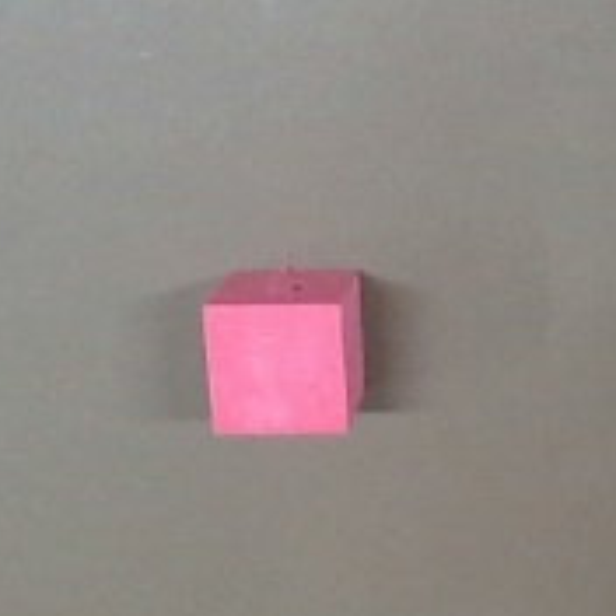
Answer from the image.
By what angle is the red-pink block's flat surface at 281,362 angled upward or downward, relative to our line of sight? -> down by 18°
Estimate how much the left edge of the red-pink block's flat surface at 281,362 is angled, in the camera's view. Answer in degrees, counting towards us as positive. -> -13
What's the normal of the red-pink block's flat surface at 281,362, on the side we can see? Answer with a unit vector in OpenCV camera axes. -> x=-0.20, y=0.27, z=-0.94
